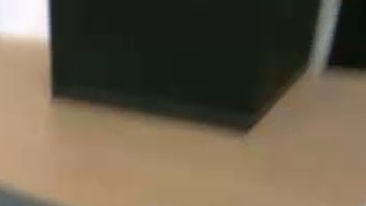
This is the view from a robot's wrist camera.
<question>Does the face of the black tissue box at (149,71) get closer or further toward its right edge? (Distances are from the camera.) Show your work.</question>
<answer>Normal (right, down, forward): [-0.43, 0.26, -0.86]
Result: Closer</answer>
